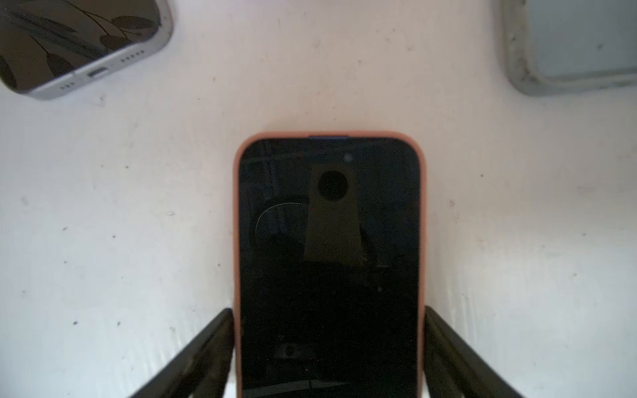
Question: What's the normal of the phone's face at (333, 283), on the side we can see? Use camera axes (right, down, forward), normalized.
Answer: x=-0.04, y=0.03, z=-1.00

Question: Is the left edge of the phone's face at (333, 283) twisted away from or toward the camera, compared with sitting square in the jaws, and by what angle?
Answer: 1° away.

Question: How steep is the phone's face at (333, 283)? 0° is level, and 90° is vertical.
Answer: 2°.

